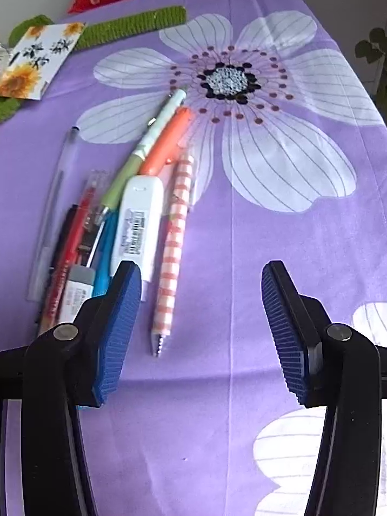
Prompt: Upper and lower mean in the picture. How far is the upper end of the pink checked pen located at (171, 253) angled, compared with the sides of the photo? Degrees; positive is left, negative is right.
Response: -8

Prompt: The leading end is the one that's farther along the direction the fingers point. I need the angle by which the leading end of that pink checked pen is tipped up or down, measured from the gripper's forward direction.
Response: 43° up

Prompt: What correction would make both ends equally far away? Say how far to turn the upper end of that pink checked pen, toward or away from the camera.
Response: turn it 21° toward the camera

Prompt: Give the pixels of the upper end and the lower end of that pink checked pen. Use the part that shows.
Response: (187, 149) and (157, 356)

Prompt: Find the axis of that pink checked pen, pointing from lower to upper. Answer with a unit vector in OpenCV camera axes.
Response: (0.11, -0.94, 0.33)

